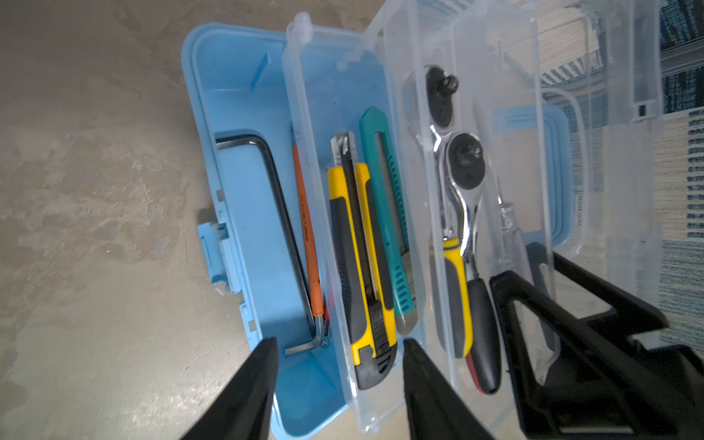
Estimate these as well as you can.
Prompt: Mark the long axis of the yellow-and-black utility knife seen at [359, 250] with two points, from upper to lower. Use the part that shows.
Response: [342, 130] and [379, 387]

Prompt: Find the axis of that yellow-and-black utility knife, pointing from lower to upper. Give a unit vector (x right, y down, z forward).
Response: (-0.15, -0.99, -0.06)

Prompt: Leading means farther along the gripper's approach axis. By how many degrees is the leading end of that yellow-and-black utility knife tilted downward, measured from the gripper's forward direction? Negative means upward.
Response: -65

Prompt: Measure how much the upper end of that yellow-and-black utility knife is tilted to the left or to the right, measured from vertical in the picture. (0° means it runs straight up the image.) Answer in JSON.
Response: {"direction": "left", "degrees": 8}

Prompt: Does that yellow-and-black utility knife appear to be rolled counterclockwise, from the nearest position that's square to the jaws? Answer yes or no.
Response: yes

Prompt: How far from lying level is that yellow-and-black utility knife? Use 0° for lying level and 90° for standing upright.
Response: 4°

